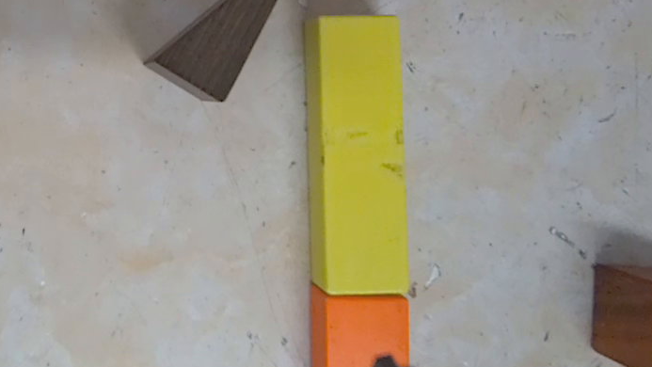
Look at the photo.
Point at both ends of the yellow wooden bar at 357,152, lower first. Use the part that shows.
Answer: 365,298 and 348,15
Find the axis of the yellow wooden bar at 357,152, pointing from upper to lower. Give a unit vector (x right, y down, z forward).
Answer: [0.01, 0.99, 0.15]
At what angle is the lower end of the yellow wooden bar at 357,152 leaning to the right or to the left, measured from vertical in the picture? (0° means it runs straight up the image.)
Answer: To the right by 3°
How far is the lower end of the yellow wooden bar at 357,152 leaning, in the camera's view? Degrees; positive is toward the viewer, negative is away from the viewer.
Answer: -7
